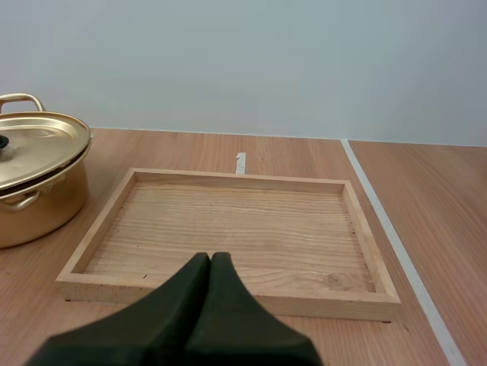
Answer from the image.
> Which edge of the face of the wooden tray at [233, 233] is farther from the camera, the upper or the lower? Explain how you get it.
Normal (right, down, forward): x=0.04, y=-0.81, z=-0.59
Result: Upper.
